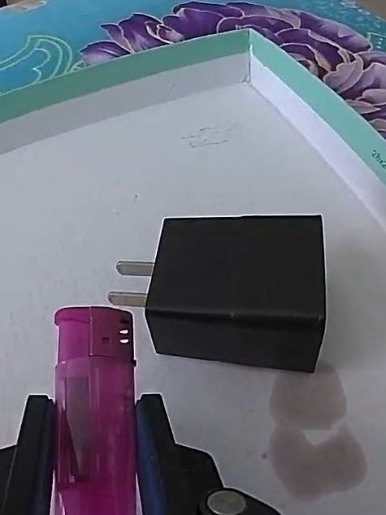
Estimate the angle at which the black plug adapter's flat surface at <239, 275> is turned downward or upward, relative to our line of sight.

up by 34°

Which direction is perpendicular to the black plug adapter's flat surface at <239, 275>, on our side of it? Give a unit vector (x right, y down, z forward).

(-0.13, -0.59, -0.80)

